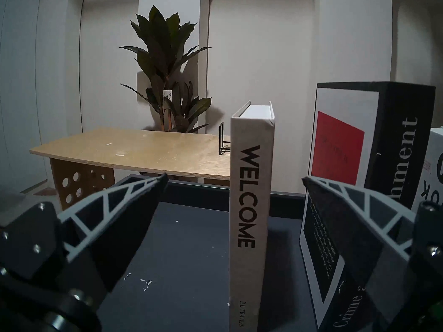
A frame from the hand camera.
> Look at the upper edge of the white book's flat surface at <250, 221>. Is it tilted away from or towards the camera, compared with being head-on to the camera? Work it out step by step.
Normal (right, down, forward): [-0.20, 0.37, -0.91]
Result: towards
